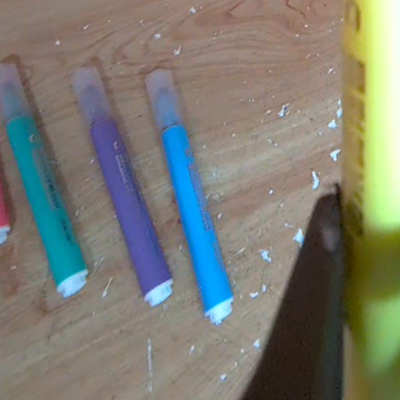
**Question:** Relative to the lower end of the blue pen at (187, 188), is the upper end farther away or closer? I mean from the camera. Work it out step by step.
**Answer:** Ends: upper (157, 70); lower (222, 321)
Axis, lower to upper (right, down, forward): x=-0.34, y=-0.93, z=0.17
Result: farther away

